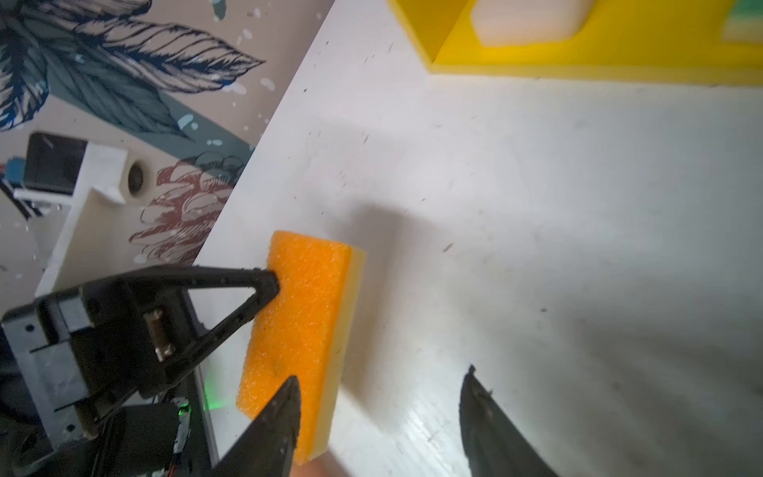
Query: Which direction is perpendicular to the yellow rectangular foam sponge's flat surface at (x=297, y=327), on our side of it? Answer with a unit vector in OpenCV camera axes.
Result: (-0.51, -0.15, -0.85)
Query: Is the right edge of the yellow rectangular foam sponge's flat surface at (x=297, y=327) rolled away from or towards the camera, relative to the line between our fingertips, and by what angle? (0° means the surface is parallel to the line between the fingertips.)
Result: 31 degrees towards
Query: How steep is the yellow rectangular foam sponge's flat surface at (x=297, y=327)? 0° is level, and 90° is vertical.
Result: 13 degrees
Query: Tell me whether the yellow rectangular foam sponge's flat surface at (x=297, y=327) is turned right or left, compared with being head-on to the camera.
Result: Left
